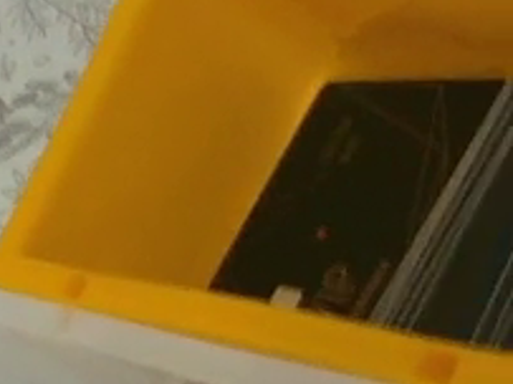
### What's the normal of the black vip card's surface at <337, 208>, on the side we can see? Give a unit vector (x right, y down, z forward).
[-0.57, -0.45, -0.69]

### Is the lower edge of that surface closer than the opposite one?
Yes

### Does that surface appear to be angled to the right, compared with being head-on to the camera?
No

